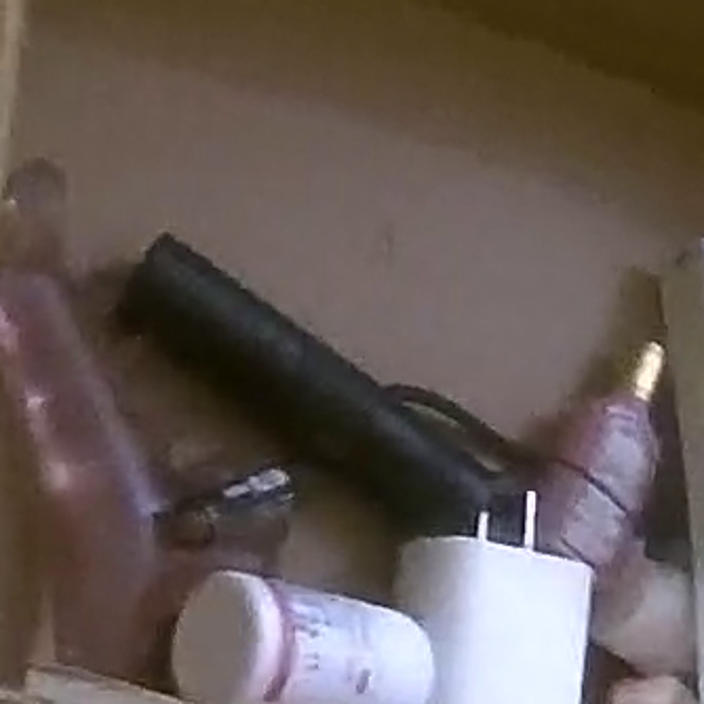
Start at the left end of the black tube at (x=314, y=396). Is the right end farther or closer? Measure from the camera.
farther
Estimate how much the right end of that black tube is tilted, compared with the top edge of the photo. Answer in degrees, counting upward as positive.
-37
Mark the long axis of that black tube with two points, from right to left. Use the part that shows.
(x=486, y=533) and (x=135, y=266)
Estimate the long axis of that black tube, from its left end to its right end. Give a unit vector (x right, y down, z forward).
x=0.78, y=0.57, z=0.25
